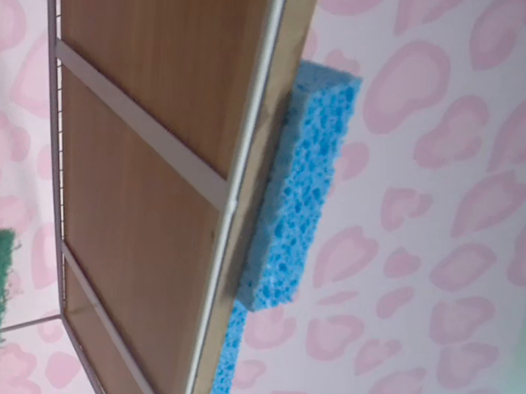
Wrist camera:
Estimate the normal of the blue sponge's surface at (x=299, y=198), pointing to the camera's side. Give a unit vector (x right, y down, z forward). (0.57, 0.43, -0.70)
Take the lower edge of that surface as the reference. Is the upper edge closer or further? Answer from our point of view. closer
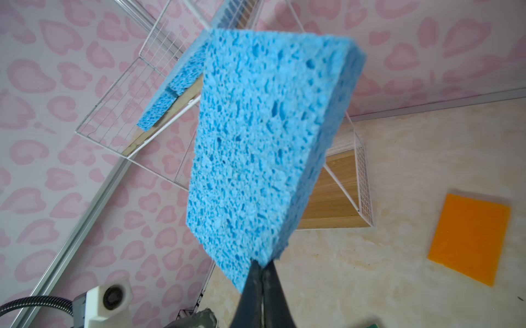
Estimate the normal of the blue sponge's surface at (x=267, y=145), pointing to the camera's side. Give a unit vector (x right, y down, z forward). (-0.66, 0.11, -0.74)
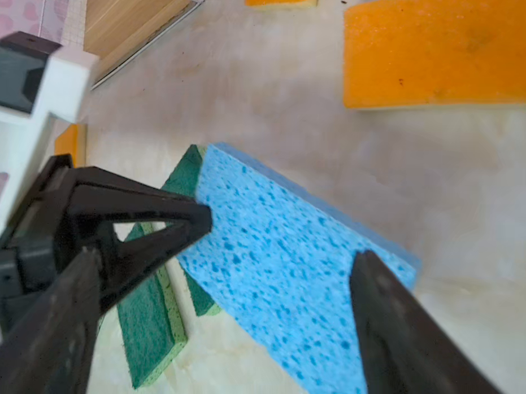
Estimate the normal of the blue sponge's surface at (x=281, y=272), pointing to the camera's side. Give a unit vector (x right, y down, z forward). (-0.52, 0.17, -0.84)
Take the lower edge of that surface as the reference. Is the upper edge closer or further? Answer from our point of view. closer
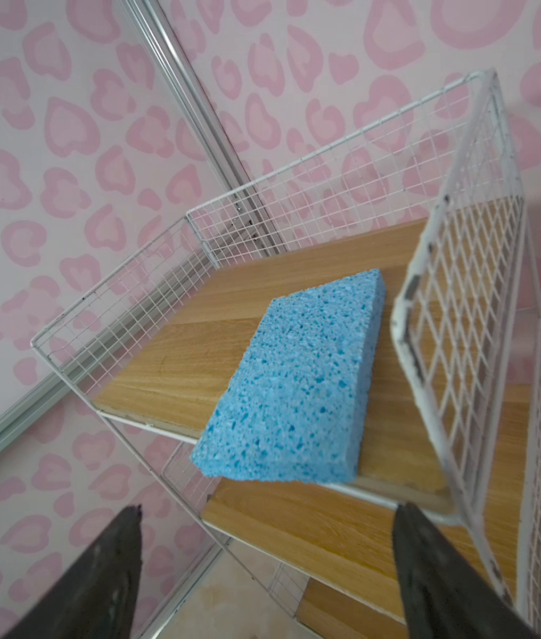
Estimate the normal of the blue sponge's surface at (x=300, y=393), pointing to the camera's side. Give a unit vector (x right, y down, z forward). (-0.49, -0.74, -0.46)
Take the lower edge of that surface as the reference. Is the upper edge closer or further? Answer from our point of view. further
